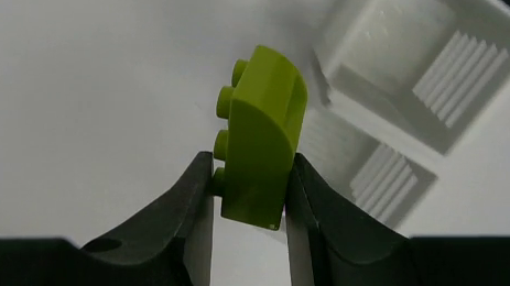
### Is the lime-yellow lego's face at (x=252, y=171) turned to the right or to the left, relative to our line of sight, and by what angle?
left by 10°

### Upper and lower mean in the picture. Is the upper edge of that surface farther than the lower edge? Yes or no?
no

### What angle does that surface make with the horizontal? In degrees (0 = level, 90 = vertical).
15°

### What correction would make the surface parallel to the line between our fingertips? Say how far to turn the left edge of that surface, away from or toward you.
turn it toward me by 8°

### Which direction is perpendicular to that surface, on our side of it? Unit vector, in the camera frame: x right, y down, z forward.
[-0.13, 0.61, -0.79]

